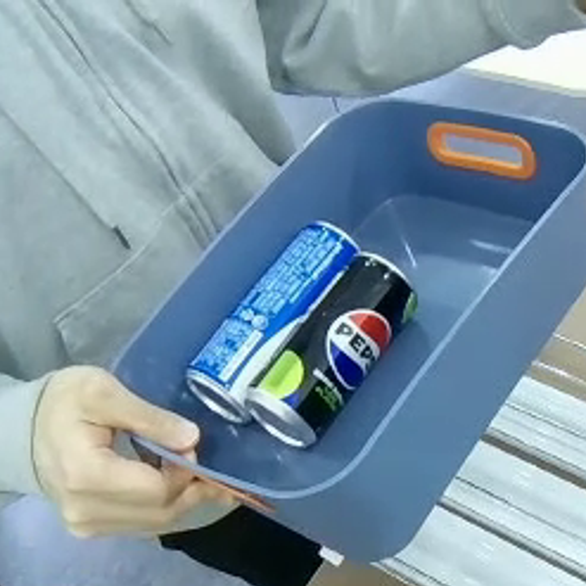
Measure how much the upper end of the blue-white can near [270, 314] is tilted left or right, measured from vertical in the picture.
39 deg right

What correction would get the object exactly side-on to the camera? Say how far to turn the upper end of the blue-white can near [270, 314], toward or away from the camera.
turn it 20 deg toward the camera

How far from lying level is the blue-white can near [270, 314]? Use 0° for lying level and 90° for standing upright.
2 deg

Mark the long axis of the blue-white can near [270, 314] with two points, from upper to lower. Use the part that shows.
[340, 229] and [202, 402]

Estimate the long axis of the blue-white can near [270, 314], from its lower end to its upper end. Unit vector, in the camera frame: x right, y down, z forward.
(0.58, -0.73, 0.37)

